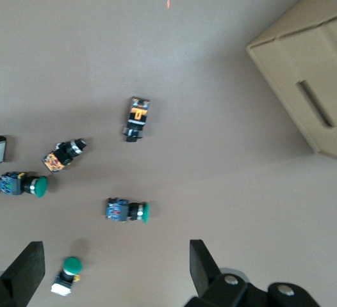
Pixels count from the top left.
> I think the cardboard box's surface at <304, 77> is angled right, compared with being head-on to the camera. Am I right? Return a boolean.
false
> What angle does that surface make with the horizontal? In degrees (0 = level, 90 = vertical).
89°
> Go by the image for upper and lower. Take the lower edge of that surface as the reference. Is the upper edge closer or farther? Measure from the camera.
closer
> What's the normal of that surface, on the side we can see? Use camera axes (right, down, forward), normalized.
x=-0.78, y=0.63, z=0.07
